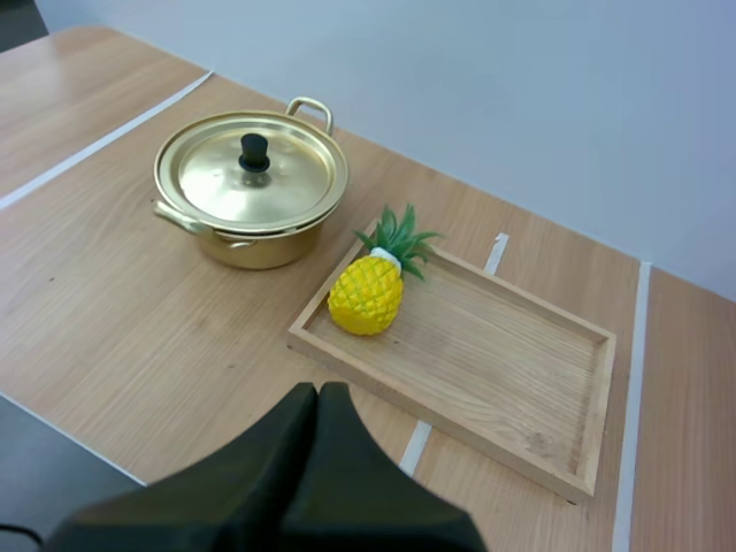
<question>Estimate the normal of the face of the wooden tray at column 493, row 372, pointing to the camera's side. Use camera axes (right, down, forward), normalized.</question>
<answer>[0.15, -0.60, -0.78]</answer>
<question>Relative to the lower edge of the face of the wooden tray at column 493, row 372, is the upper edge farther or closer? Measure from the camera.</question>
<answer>Farther.</answer>
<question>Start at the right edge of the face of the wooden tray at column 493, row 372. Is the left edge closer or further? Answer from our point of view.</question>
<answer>Closer.</answer>
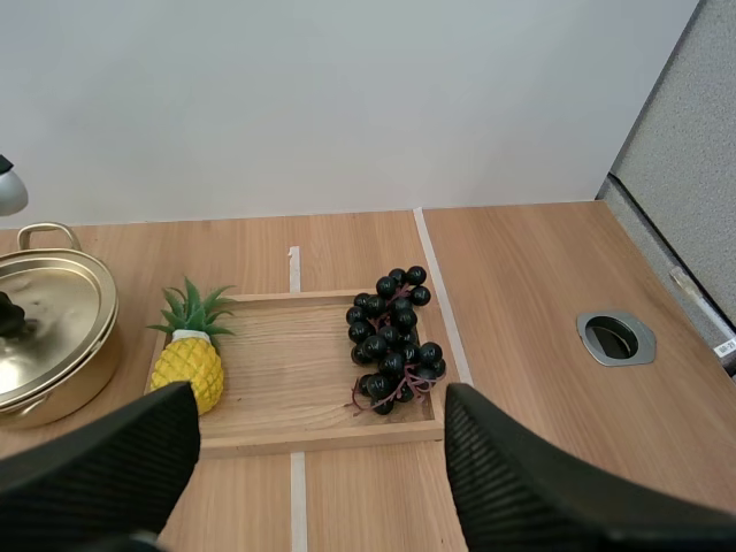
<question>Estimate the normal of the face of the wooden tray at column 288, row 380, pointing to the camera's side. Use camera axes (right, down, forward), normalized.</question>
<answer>[0.03, -0.65, -0.76]</answer>
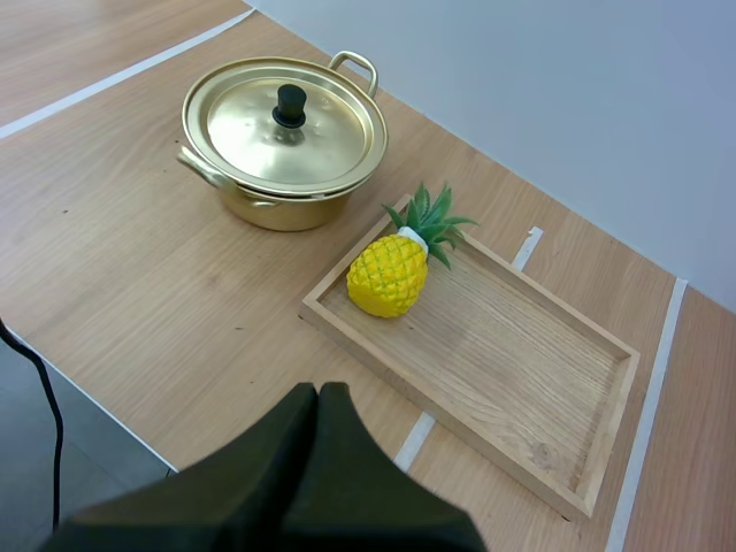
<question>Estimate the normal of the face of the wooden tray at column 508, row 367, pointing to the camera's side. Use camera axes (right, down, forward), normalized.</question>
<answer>[0.21, -0.51, -0.84]</answer>
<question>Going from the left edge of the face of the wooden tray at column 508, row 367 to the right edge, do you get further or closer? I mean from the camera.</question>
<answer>Further.</answer>
